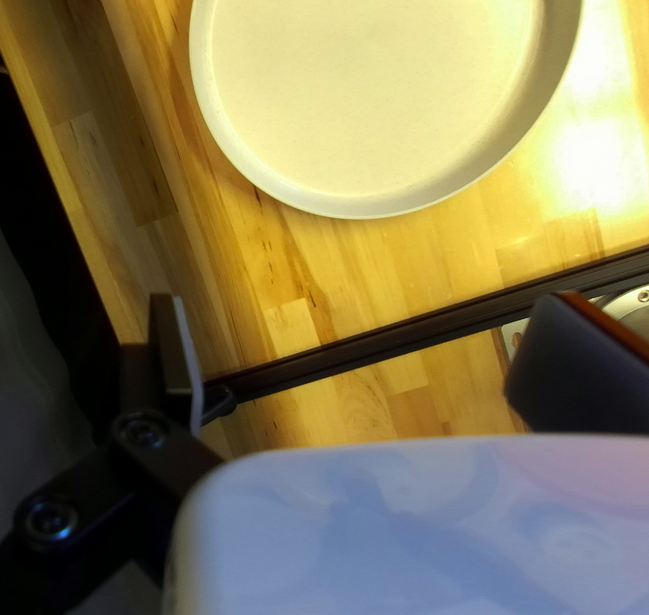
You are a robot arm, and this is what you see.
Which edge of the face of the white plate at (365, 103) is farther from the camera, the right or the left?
The right edge
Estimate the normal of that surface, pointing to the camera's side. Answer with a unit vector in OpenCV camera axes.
[0.20, 0.25, -0.95]
